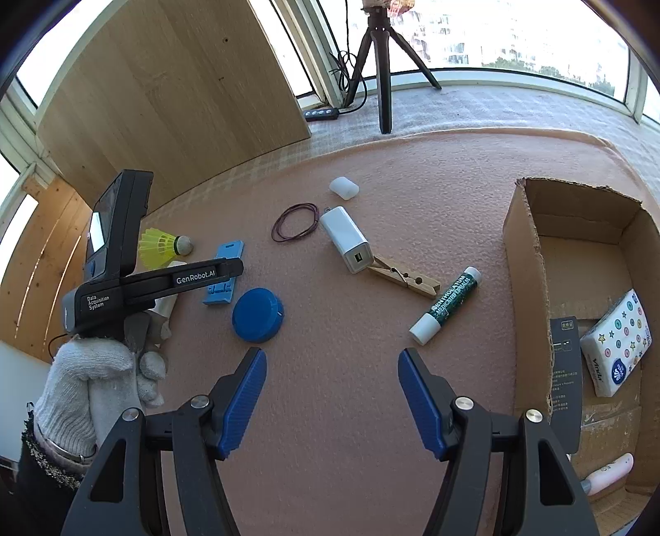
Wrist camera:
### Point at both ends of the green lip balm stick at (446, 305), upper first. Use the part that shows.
(477, 270) and (414, 339)

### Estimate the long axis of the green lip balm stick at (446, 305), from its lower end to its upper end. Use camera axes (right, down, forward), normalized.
[0.74, -0.67, 0.09]

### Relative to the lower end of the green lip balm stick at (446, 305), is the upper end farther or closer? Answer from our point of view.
farther

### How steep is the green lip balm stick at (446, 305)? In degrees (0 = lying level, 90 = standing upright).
1°

